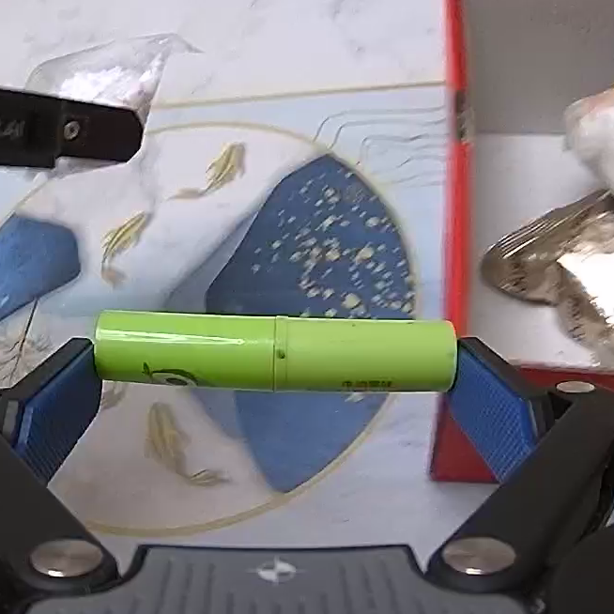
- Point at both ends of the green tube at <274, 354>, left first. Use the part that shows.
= <94, 343> and <455, 358>
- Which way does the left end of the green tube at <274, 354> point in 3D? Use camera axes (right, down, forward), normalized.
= [-1.00, -0.04, -0.02]
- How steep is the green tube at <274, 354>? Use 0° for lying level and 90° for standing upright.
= 8 degrees
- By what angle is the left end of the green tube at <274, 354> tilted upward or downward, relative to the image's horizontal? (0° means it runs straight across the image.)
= 2 degrees up
